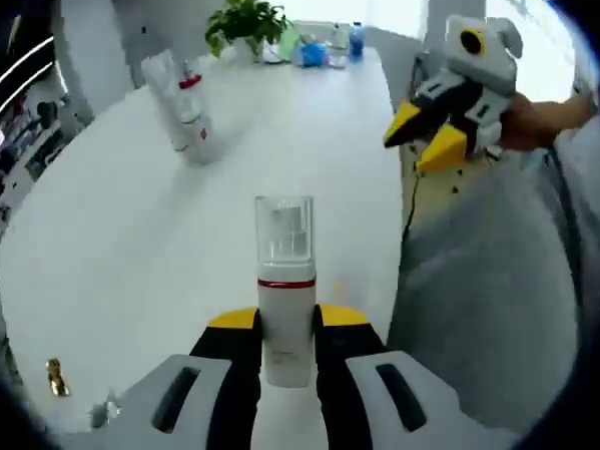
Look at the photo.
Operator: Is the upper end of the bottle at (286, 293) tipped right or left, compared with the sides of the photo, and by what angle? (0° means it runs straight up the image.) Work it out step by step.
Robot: Ends: upper (284, 196); lower (289, 387)
Result: 1° left
